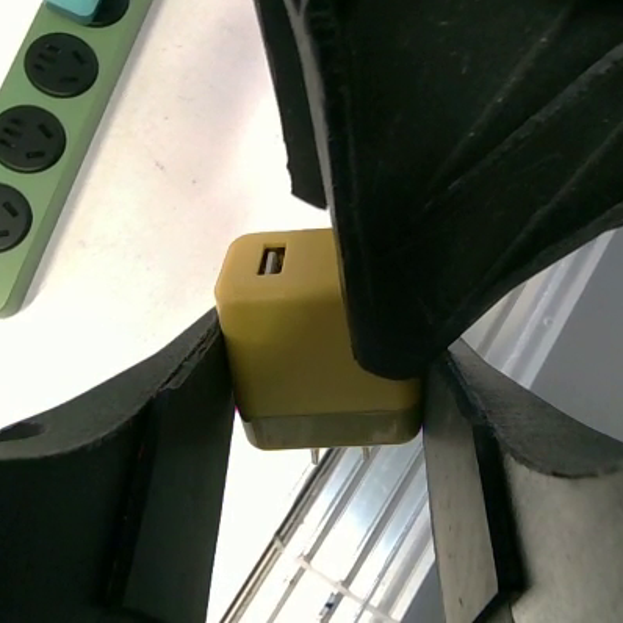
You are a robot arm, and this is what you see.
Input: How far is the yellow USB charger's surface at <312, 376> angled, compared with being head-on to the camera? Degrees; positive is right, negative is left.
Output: -9
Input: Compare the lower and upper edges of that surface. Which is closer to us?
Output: The upper edge.
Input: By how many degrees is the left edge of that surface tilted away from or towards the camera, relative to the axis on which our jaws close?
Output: Away from the camera by 3°.
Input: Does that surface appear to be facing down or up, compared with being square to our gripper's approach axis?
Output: Up.
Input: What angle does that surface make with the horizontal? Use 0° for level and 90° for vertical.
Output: 39°.
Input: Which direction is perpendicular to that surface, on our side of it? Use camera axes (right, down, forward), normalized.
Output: x=-0.13, y=0.51, z=-0.85
